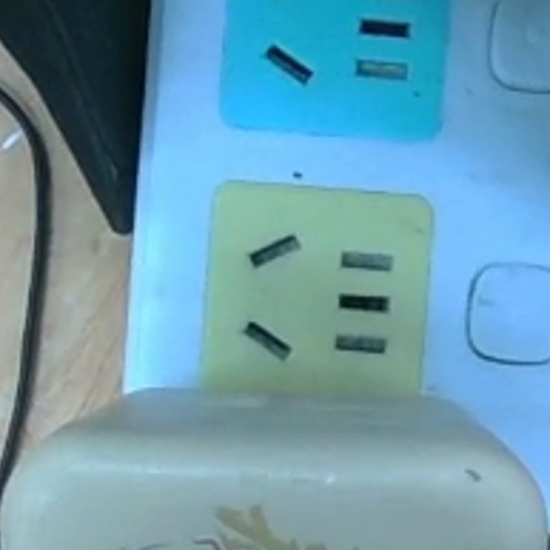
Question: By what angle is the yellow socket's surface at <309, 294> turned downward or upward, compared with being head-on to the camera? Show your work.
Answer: Normal (right, down, forward): x=-0.01, y=-0.02, z=-1.00
Result: 0 degrees

